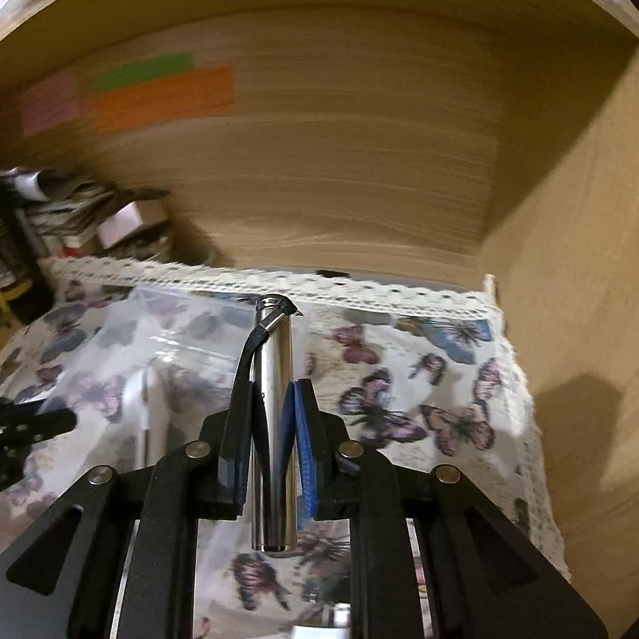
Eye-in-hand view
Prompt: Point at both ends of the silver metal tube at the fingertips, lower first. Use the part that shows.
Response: [275, 551] and [273, 316]

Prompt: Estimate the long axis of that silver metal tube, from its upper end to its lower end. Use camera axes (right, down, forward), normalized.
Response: [0.09, 0.85, -0.51]

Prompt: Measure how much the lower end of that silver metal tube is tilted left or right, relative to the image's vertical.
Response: 0°

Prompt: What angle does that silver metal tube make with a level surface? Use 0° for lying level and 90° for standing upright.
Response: 14°

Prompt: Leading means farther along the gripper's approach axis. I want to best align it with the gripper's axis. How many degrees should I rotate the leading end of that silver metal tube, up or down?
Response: turn it down by 43°

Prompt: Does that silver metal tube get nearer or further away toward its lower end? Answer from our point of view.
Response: nearer

